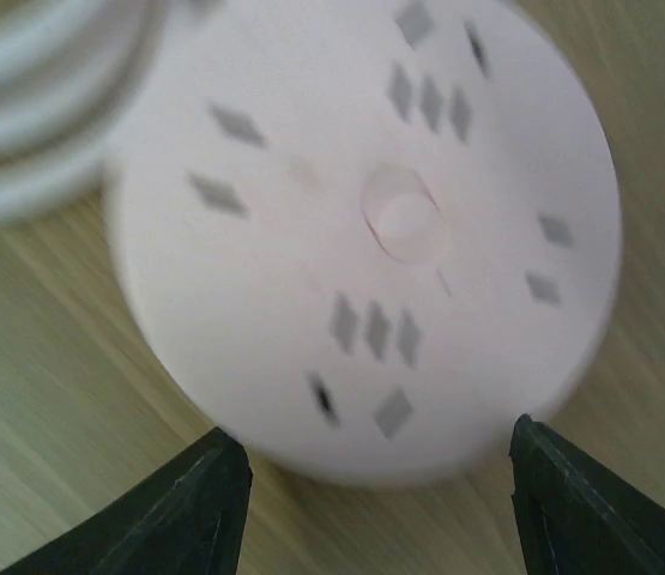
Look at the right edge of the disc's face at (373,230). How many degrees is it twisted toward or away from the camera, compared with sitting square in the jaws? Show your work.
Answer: Normal (right, down, forward): x=0.19, y=-0.03, z=-0.98
Line between the fingertips: x=0.99, y=-0.01, z=-0.10
Result: Away by 17 degrees.
